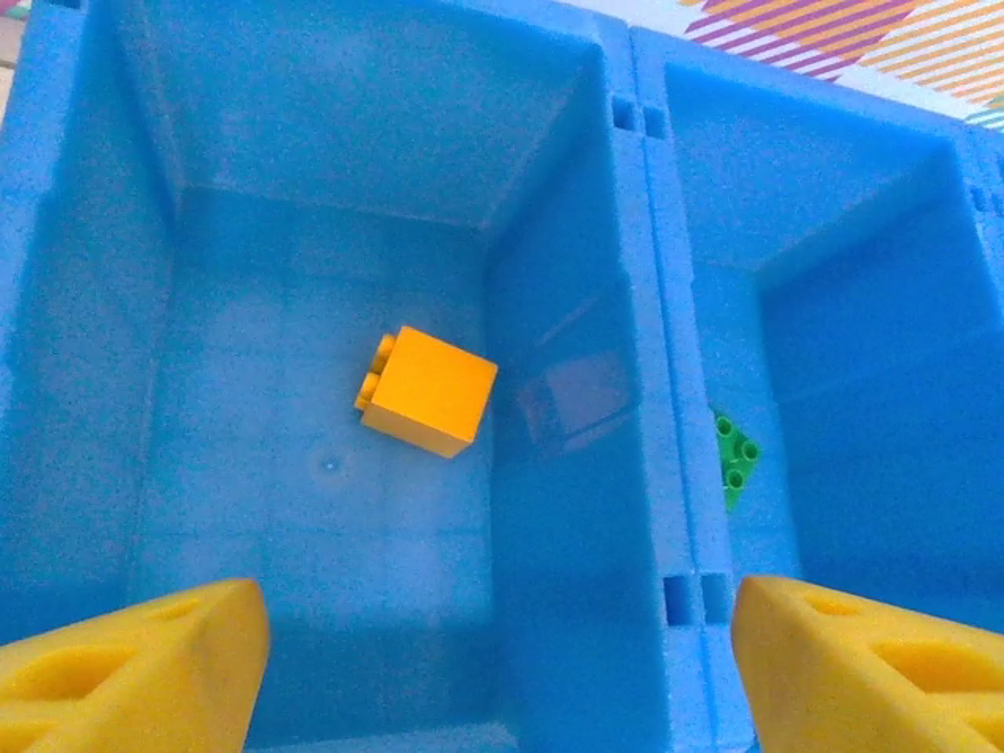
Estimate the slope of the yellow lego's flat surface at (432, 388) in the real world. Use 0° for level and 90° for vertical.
3 deg.
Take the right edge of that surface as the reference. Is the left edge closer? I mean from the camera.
Yes.
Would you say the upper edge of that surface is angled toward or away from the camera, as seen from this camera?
Away.
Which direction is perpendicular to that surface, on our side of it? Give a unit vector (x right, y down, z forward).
x=0.35, y=-0.23, z=-0.91
